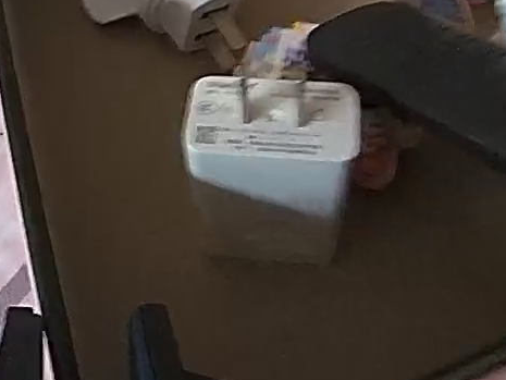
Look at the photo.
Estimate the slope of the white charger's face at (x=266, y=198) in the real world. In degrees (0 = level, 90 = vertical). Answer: 88°
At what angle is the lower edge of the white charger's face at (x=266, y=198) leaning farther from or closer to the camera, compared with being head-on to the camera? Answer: 53° farther from the camera
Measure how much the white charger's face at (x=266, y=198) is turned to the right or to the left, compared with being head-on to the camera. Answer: 7° to the left
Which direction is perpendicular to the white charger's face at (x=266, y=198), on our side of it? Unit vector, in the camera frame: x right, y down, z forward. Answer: (-0.08, 0.79, -0.60)
